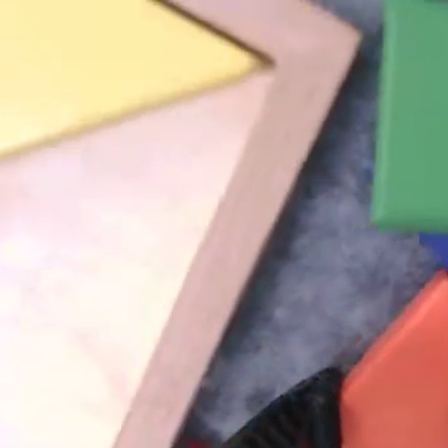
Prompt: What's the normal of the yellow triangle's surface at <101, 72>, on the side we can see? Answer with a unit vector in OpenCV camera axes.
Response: x=-0.22, y=0.23, z=-0.95

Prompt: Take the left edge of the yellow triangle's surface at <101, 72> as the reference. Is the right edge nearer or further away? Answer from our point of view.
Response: Nearer

